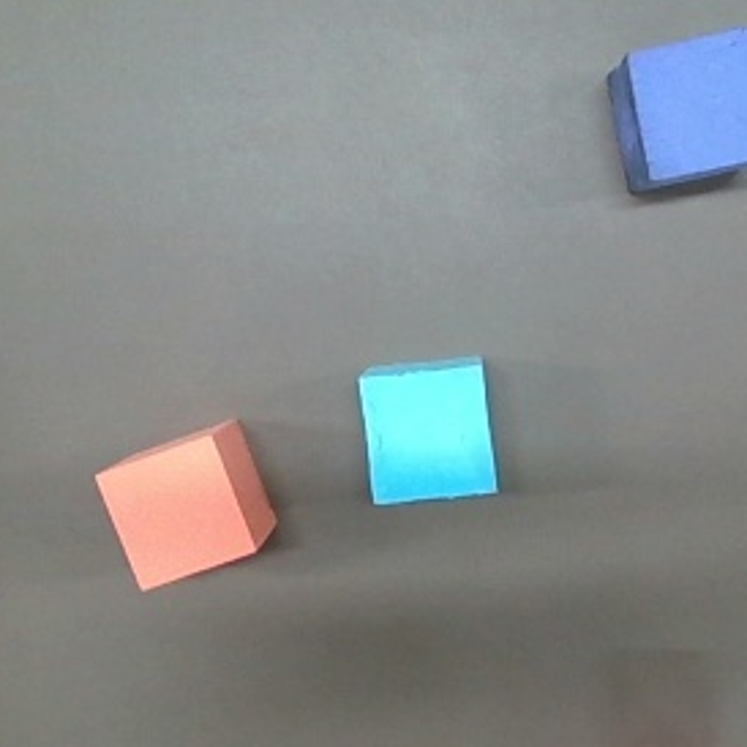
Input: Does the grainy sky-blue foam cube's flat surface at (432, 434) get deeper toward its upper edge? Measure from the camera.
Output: No
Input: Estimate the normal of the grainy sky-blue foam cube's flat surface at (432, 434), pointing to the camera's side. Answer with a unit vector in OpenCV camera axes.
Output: (-0.05, 0.09, -1.00)
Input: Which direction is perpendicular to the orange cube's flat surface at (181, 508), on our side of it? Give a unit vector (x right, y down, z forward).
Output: (-0.05, 0.05, -1.00)
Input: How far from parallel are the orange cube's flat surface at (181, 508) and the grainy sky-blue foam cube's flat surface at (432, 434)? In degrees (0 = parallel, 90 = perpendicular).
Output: 2°
